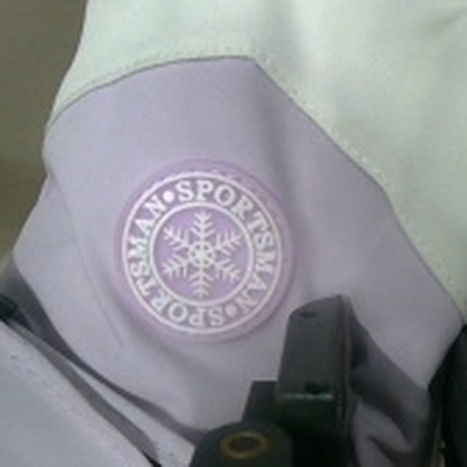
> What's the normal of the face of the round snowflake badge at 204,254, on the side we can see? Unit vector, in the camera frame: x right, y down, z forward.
(-0.23, -0.10, -0.97)
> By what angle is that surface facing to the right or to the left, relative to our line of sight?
to the left by 16°
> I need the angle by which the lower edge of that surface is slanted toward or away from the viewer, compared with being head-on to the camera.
toward the viewer by 4°
